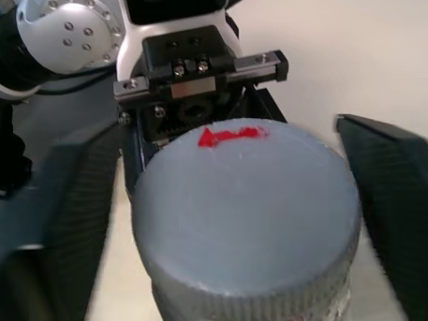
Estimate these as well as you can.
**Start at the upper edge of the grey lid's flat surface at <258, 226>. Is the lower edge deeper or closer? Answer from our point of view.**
closer

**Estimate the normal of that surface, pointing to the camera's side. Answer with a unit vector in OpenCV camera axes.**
(-0.10, -0.65, -0.75)

